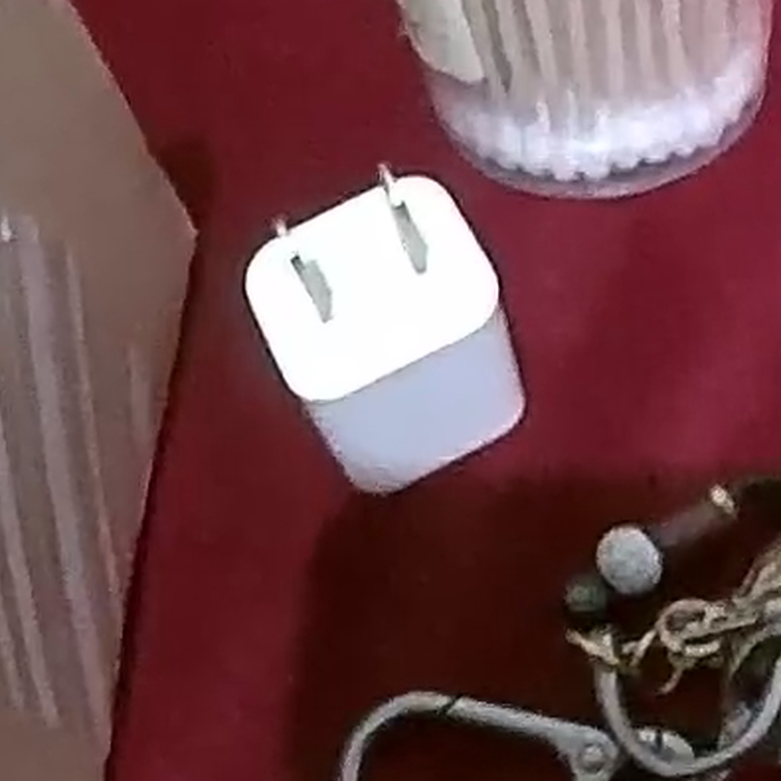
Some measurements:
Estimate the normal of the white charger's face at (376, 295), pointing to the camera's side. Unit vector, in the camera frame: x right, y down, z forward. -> [-0.21, -0.41, -0.89]
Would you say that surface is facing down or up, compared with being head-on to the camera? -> Up
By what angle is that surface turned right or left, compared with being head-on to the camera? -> 14° left
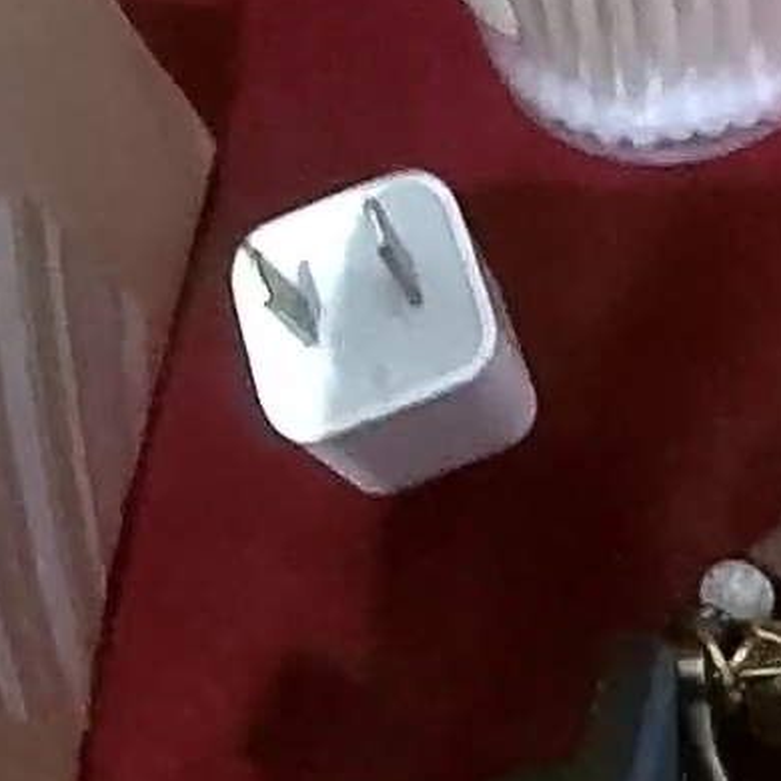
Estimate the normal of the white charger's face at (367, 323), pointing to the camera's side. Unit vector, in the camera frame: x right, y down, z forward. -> [-0.27, -0.24, -0.93]
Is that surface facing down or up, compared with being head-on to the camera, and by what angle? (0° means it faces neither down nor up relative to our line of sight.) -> 18° up
